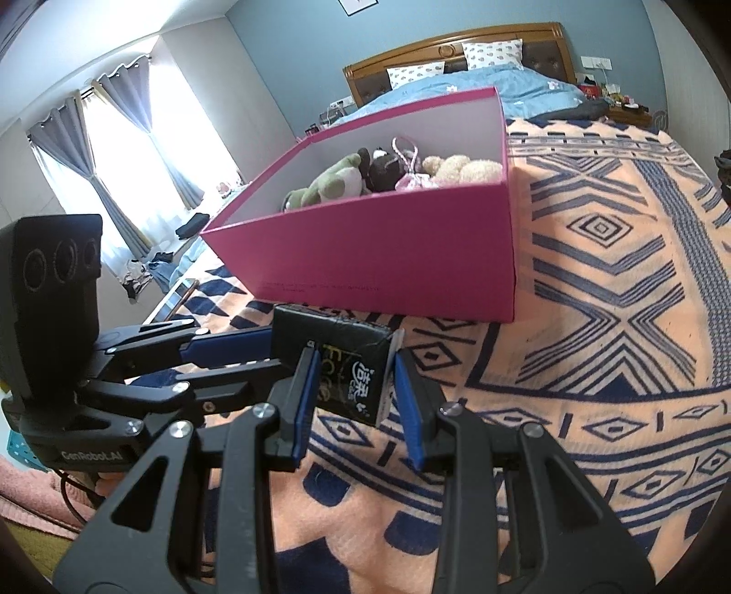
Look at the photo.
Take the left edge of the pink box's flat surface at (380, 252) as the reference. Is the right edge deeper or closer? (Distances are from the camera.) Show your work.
Normal (right, down, forward): [-0.38, 0.77, -0.51]
Result: closer
